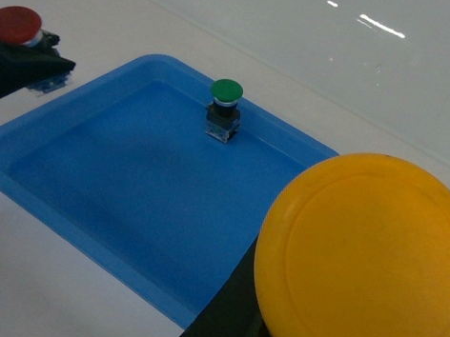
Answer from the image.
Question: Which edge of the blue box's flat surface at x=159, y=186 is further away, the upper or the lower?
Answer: Upper.

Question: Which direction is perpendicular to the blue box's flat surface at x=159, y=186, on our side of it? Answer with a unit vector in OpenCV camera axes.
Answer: x=0.09, y=-0.64, z=-0.77

